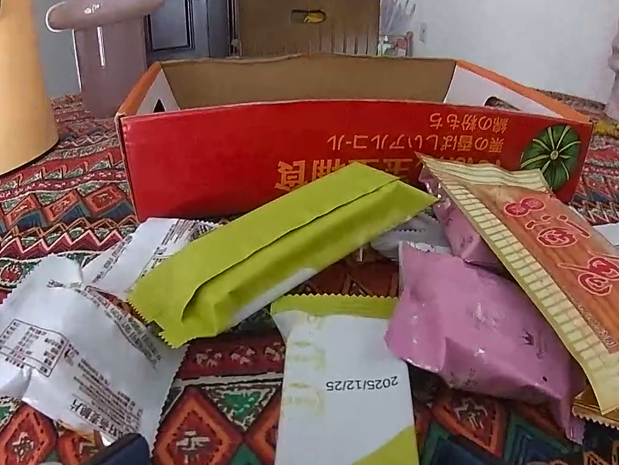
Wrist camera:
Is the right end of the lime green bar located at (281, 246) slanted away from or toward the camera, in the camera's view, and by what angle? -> 24° away.
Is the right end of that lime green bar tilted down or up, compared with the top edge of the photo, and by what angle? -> 29° up.
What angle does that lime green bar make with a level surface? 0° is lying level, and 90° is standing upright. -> 10°.
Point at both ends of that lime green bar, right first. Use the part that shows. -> (422, 171) and (143, 327)
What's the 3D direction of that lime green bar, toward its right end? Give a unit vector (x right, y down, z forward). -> x=0.79, y=-0.44, z=0.42
